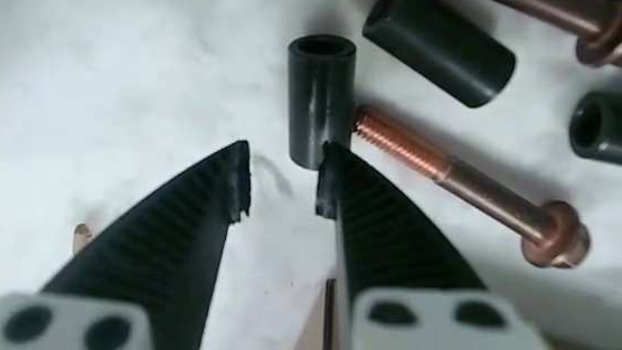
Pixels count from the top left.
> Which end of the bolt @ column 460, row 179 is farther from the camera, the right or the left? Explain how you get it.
Ends: right column 586, row 256; left column 355, row 115
Axis, left to right (right, down, forward): (0.85, 0.50, 0.18)
Result: Right.
